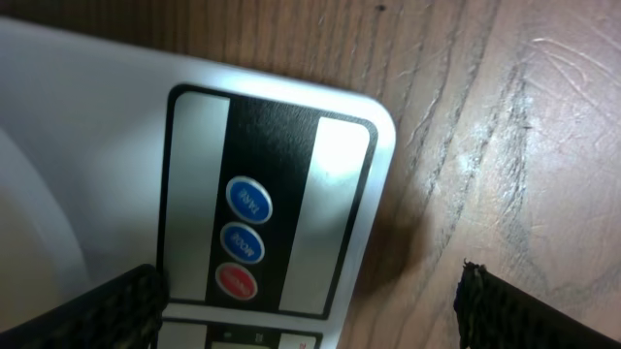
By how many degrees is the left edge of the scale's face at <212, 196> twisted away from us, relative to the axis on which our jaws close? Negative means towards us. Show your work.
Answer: Normal (right, down, forward): [0.07, 0.31, -0.95]
Line between the fingertips: [1.00, 0.01, -0.01]
Result: -4
